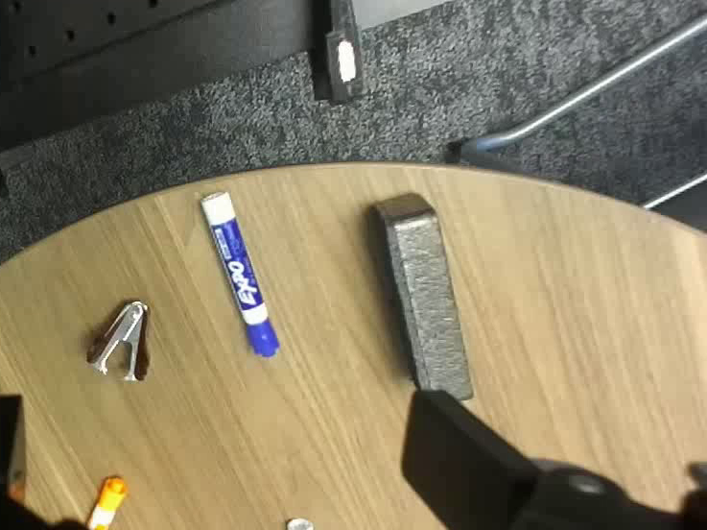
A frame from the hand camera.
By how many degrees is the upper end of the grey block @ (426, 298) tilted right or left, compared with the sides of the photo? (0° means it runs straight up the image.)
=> Left by 12 degrees
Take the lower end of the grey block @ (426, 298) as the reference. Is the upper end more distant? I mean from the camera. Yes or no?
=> No
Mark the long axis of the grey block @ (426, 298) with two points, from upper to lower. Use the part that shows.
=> (404, 195) and (447, 402)
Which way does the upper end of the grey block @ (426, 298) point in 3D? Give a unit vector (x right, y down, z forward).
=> (-0.23, -0.94, -0.26)
